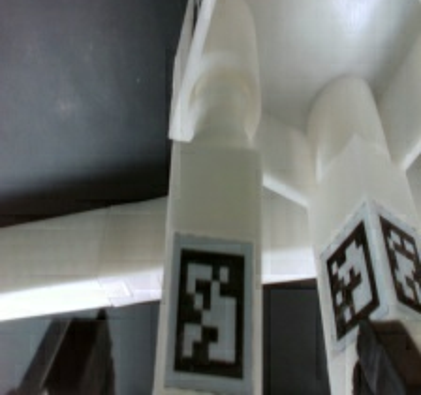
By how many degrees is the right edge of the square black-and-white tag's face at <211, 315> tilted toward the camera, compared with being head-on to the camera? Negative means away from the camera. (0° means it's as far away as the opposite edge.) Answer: 1
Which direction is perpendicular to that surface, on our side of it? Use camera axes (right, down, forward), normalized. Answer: [-0.02, -0.32, -0.95]
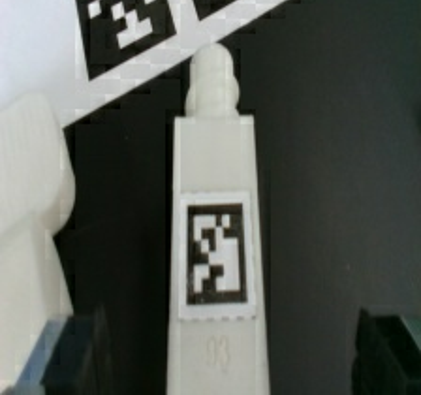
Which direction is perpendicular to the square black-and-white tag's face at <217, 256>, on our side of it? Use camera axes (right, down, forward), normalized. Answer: [-0.01, -0.45, -0.89]
